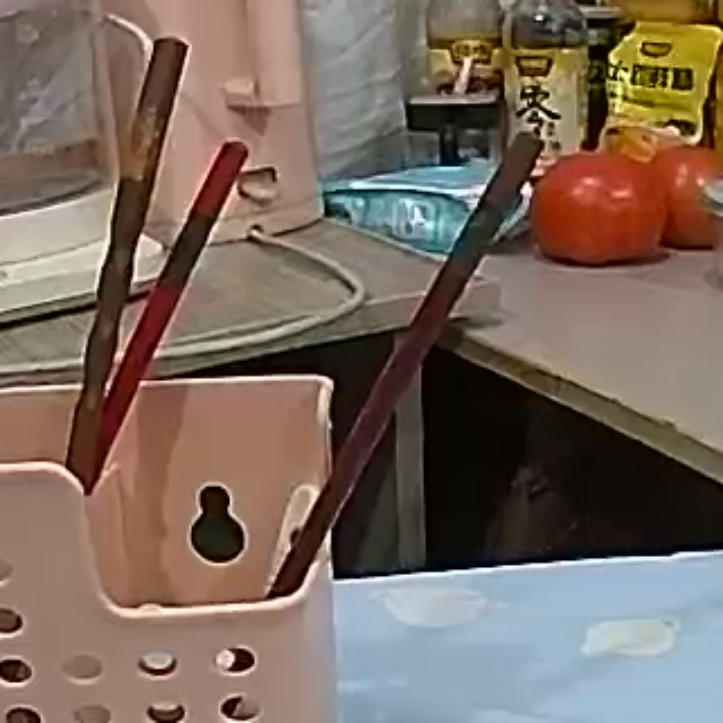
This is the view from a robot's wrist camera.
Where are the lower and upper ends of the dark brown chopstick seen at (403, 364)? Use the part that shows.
(276, 601) and (537, 132)
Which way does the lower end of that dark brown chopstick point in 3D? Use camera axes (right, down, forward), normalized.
[-0.47, 0.88, 0.06]
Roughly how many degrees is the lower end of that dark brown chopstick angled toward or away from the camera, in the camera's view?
Away from the camera by 3°.
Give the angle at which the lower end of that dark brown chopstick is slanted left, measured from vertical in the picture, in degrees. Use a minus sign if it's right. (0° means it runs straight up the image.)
29
